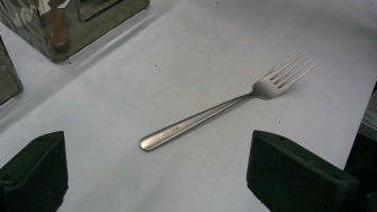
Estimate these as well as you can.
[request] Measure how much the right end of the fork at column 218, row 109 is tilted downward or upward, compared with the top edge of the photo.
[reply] 25 deg up
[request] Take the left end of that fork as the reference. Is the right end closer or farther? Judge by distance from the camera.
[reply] Farther
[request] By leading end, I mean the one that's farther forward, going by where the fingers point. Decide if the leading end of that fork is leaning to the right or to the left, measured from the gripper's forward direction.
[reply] Right
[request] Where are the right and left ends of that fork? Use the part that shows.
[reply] column 314, row 65 and column 140, row 145
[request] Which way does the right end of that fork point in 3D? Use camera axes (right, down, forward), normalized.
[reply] [0.81, -0.35, 0.48]
